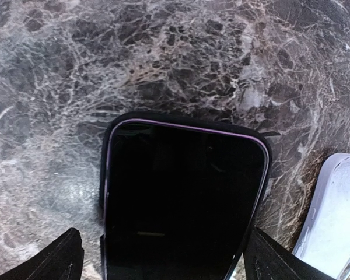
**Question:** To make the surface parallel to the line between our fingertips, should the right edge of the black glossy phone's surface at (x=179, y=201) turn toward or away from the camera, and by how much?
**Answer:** turn it away from the camera by 5 degrees

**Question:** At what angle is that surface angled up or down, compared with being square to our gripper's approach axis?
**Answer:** up by 14 degrees

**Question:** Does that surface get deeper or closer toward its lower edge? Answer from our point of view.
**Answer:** deeper

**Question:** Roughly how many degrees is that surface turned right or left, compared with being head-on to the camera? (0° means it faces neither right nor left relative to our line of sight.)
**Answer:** left by 1 degree

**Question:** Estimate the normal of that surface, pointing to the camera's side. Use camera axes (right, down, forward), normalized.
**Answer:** x=-0.03, y=0.20, z=-0.98

